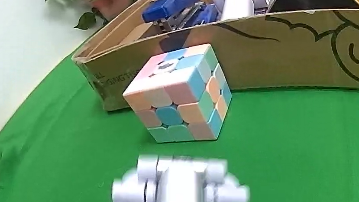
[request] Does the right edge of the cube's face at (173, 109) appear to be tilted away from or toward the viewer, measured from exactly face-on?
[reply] toward
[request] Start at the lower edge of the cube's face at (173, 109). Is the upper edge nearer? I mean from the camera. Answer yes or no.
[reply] yes
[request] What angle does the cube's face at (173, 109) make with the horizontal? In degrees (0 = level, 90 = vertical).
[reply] 87 degrees
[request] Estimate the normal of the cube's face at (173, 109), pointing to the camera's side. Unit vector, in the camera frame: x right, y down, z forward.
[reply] x=-0.29, y=0.57, z=-0.77
